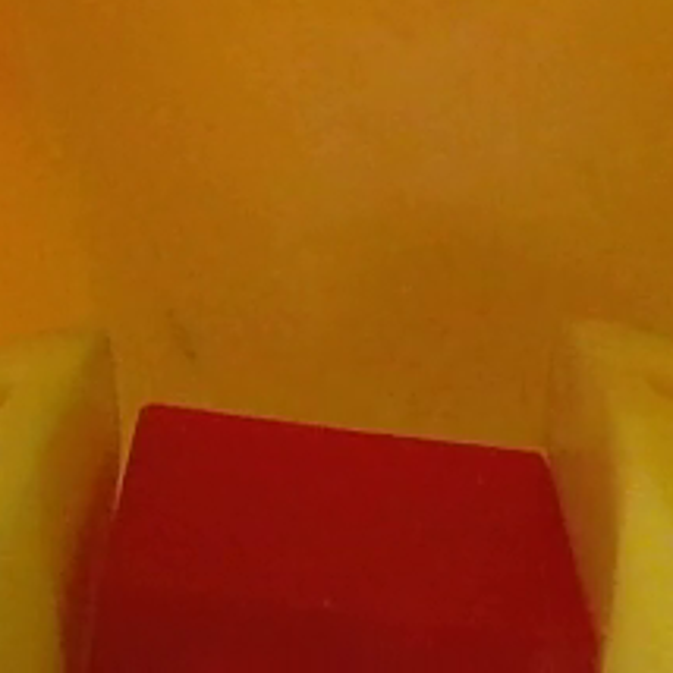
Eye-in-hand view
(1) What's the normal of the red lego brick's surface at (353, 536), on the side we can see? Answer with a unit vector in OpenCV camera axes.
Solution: [0.09, -0.79, -0.60]
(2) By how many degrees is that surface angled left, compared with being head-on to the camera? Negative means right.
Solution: -8
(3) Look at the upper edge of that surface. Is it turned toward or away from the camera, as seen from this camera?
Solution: Away.
